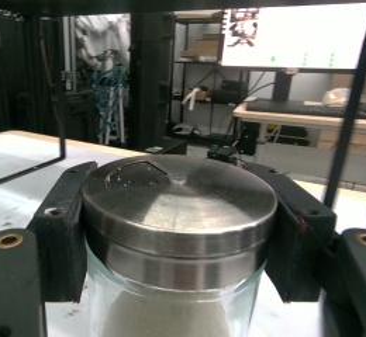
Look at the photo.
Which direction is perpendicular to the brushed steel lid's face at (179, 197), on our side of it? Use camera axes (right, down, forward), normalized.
x=0.08, y=-0.92, z=-0.37
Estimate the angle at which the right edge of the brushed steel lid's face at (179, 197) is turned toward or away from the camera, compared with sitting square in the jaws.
Away by 1°
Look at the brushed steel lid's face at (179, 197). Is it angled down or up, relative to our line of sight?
Up
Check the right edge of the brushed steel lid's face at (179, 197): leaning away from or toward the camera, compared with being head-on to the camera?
Away
